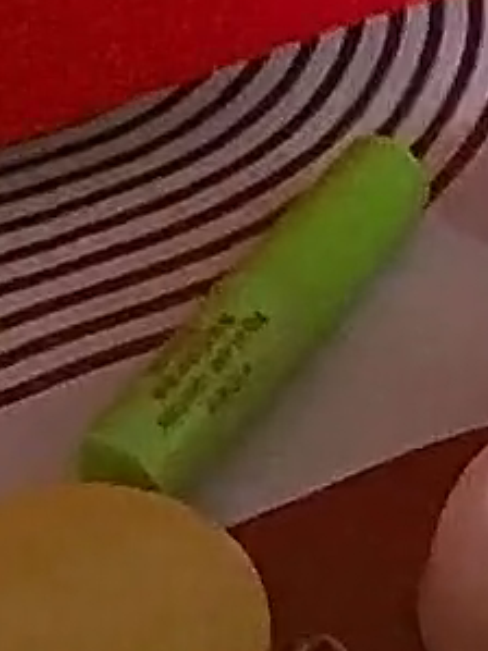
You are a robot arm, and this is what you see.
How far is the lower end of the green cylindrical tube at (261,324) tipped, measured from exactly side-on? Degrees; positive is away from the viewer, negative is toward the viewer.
-39

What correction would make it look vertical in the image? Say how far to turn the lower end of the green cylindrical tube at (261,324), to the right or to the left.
turn it 40 degrees to the right

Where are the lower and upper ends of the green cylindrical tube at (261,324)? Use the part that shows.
(113,501) and (407,147)

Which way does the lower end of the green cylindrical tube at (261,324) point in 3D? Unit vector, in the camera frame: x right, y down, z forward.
x=-0.51, y=0.61, z=-0.61

